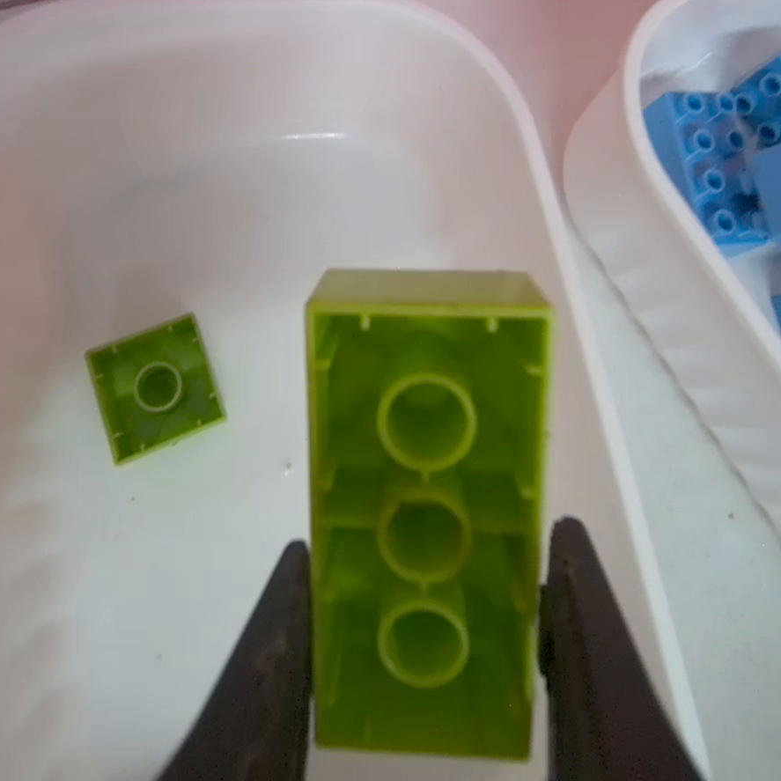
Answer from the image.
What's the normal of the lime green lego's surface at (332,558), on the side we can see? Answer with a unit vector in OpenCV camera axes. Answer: x=-0.03, y=0.28, z=-0.96
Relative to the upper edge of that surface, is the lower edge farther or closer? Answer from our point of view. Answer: Farther
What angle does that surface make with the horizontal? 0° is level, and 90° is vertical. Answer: 25°
